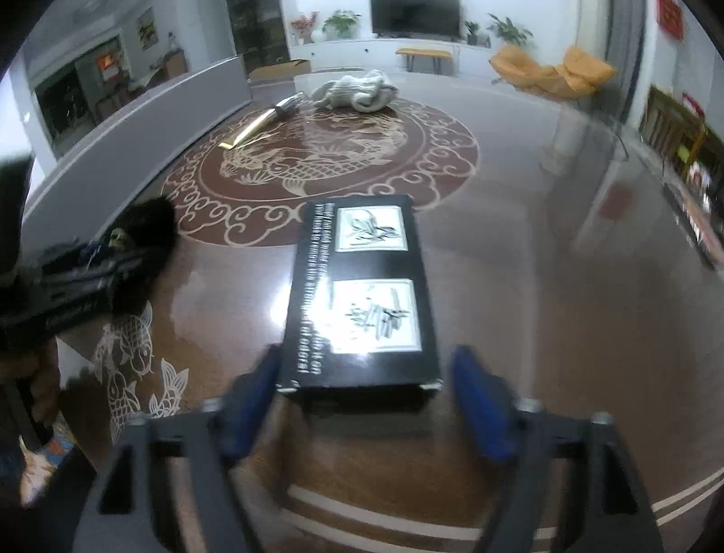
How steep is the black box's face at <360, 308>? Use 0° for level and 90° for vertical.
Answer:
1 degree.
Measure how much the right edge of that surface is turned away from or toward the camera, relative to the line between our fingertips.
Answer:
Toward the camera by 4 degrees.
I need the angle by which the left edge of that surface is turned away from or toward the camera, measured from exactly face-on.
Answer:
Away from the camera by 6 degrees.
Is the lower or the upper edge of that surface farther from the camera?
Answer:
The upper edge.
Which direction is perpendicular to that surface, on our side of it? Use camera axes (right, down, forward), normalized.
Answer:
(-0.08, -0.60, -0.79)
